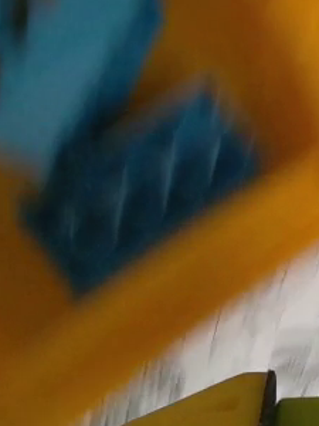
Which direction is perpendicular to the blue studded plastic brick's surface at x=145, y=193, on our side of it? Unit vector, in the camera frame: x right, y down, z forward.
[-0.16, -0.11, -0.98]
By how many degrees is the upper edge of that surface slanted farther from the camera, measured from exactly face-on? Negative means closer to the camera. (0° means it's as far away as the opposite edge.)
8
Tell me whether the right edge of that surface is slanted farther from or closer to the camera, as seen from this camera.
closer
